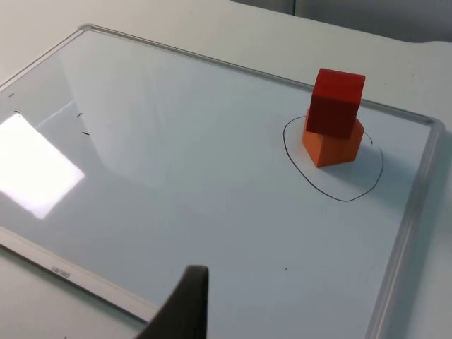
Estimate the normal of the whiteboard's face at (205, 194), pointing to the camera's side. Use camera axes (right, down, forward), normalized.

[-0.03, -0.69, -0.73]

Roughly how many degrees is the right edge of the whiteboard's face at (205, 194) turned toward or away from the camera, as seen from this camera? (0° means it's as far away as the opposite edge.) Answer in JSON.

{"direction": "toward", "degrees": 5}

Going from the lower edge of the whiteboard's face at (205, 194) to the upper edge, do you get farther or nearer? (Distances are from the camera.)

farther

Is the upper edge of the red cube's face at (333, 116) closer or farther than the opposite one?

closer

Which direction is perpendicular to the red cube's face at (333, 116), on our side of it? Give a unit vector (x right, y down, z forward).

[-0.35, 0.68, -0.64]

